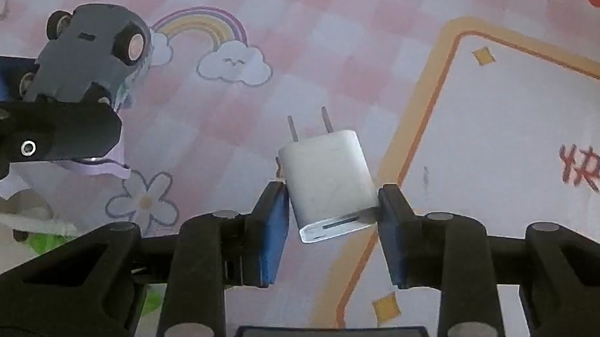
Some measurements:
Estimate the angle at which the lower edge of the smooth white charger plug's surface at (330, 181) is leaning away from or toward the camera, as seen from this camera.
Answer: 19 degrees toward
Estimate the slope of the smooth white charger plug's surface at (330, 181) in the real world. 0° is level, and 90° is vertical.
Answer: 5 degrees
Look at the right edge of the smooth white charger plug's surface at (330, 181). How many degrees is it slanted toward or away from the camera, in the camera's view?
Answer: 2 degrees toward
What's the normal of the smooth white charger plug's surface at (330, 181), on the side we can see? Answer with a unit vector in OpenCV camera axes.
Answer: x=-0.09, y=-0.35, z=-0.93
